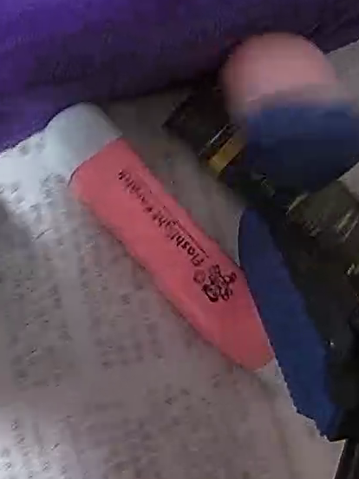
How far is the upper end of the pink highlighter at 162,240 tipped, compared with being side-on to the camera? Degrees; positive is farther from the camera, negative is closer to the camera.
-7
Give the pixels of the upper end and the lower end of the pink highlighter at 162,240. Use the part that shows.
59,114 and 267,362
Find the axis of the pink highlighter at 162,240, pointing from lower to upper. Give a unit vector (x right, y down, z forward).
(-0.63, -0.76, -0.12)
